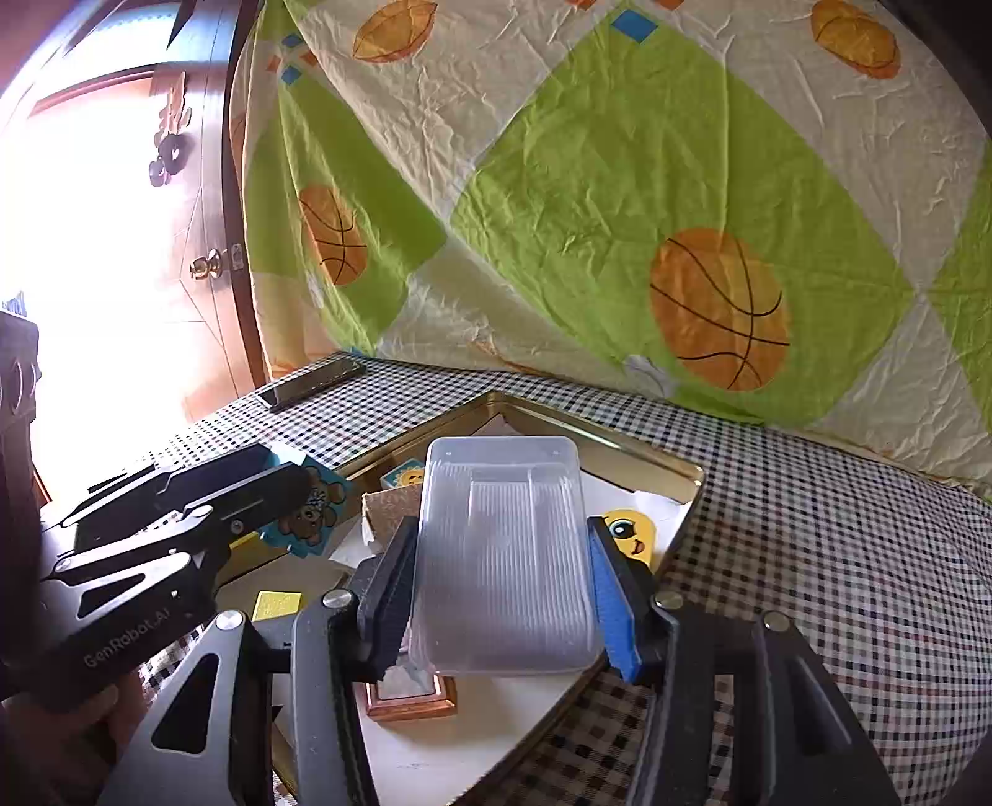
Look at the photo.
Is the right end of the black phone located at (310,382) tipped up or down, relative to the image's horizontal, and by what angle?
Up by 23 degrees

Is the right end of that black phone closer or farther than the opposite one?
Farther

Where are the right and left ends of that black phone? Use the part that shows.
(361,361) and (260,405)

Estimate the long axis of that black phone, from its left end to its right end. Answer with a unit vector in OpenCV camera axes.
(0.64, -0.37, 0.67)

